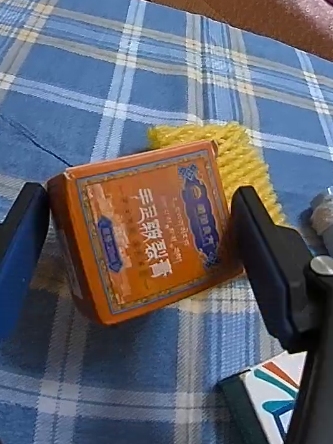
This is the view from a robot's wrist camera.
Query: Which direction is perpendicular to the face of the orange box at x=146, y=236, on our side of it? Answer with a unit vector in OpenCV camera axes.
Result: x=0.36, y=-0.04, z=-0.93
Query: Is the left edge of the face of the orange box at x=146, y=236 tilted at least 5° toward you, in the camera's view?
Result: yep
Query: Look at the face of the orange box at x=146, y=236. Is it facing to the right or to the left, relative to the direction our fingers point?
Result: right
